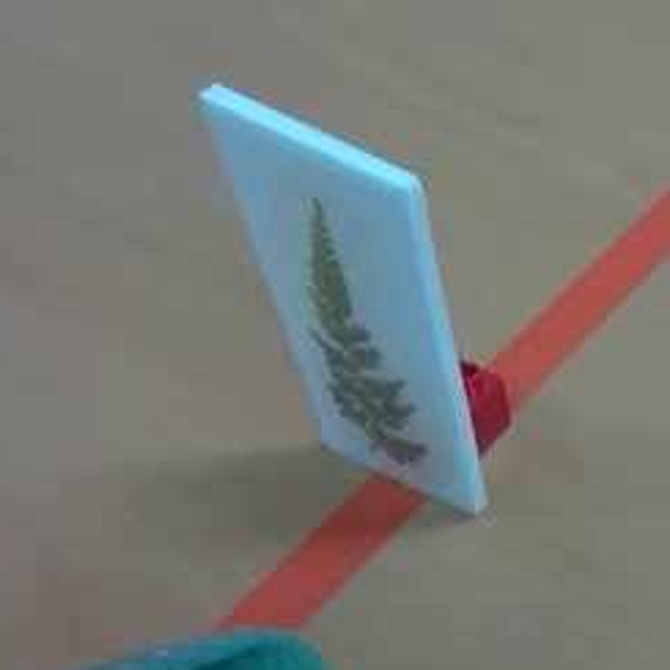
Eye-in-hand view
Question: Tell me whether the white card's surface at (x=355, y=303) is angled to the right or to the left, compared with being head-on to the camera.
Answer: To the left.

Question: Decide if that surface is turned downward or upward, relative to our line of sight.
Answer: Downward.

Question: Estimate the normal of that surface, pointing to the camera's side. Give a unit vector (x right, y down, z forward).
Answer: [-0.64, 0.59, -0.49]

